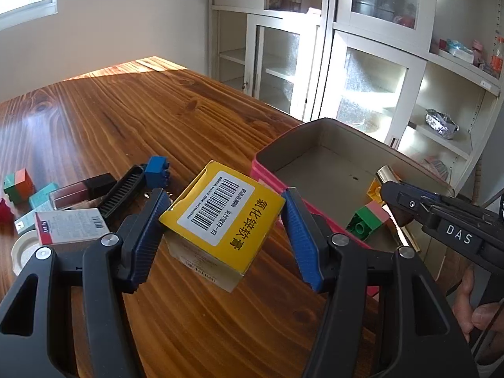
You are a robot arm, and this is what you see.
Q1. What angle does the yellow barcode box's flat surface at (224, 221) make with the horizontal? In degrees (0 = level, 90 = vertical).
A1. 14°.

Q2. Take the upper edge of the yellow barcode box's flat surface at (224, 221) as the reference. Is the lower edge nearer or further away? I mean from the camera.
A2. Nearer.

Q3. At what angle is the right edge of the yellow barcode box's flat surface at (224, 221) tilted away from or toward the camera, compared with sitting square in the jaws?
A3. 6° away.

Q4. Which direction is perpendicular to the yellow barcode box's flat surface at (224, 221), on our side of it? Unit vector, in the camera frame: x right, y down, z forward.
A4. [0.21, -0.51, -0.83]

